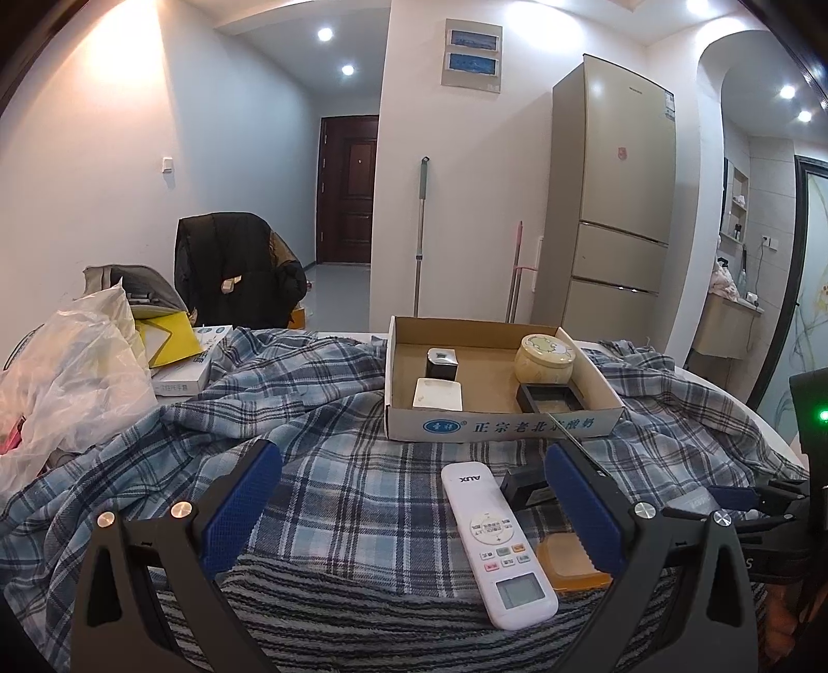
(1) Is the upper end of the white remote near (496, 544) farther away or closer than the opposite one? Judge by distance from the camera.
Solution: Farther away.
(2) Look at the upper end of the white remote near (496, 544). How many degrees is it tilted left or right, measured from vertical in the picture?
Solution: 23 deg left.
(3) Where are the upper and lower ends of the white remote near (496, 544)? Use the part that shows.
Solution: (460, 459) and (531, 626)
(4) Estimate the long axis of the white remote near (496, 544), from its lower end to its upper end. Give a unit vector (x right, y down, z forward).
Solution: x=-0.15, y=-0.32, z=0.93
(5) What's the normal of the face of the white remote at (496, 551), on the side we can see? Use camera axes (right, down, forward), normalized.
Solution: x=0.03, y=-0.95, z=-0.32
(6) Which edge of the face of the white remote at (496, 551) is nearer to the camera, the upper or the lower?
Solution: The lower edge.
